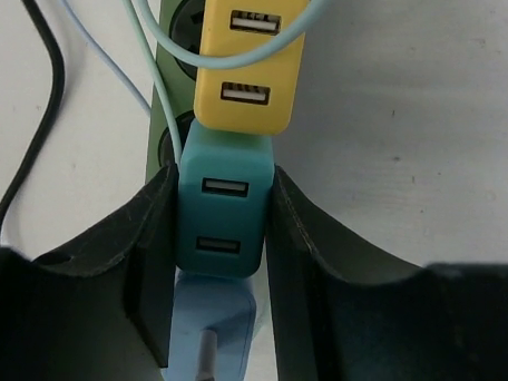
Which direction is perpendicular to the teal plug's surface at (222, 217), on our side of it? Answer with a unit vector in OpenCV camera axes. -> x=0.01, y=0.37, z=-0.93
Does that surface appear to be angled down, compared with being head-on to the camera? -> yes
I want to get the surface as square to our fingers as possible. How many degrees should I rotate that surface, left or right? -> turn it right by 4 deg
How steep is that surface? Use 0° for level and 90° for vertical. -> 24 deg
